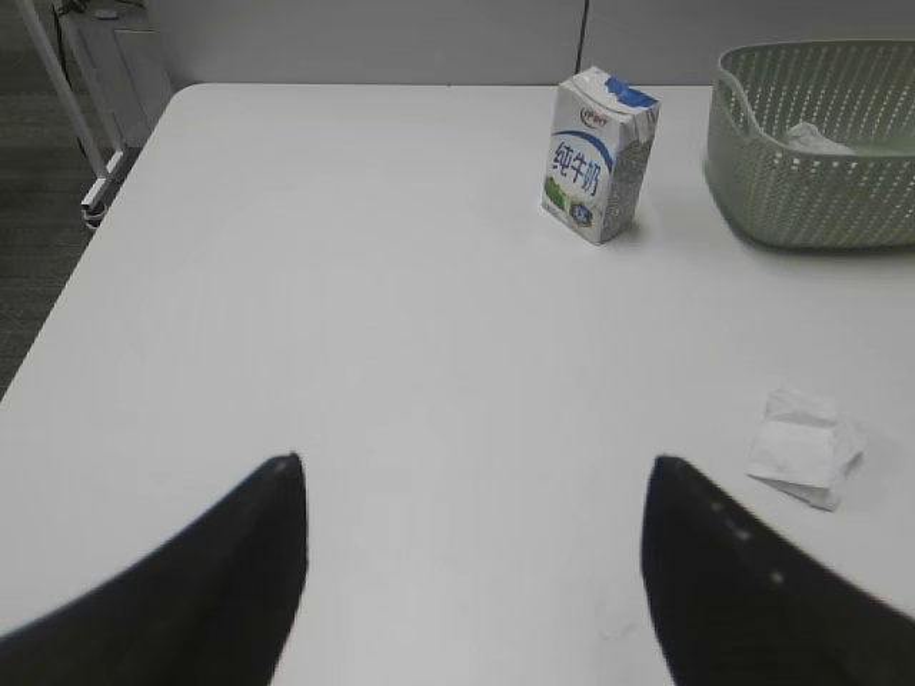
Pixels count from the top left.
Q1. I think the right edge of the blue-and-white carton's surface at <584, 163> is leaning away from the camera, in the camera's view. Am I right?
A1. No

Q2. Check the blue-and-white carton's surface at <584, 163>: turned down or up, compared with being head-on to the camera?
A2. Down

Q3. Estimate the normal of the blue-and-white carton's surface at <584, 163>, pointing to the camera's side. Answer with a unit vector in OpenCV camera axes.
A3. [-0.82, 0.38, -0.43]

